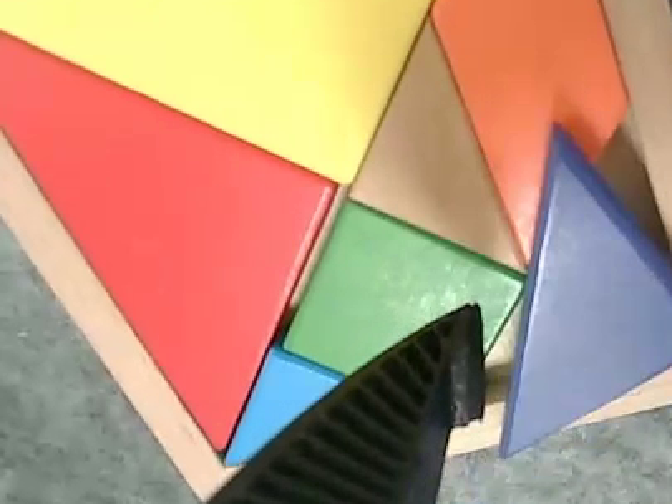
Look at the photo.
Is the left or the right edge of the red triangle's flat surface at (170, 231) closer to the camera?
Right
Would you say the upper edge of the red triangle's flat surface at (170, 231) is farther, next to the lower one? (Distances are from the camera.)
No
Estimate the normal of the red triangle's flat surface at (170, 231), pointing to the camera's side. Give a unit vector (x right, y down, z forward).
(-0.32, 0.48, -0.82)
